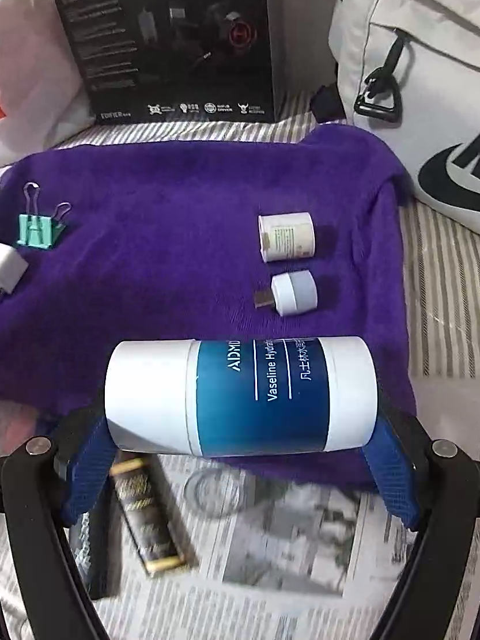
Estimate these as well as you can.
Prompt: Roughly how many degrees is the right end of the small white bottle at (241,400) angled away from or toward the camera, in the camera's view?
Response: 2° toward.

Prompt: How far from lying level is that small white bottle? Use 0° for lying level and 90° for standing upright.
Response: 4°.

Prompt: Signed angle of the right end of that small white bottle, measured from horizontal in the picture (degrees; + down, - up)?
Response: -1

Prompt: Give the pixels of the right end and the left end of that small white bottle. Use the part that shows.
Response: (377,393) and (104,395)

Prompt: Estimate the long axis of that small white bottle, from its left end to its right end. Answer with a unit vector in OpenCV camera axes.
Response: x=1.00, y=-0.01, z=-0.03

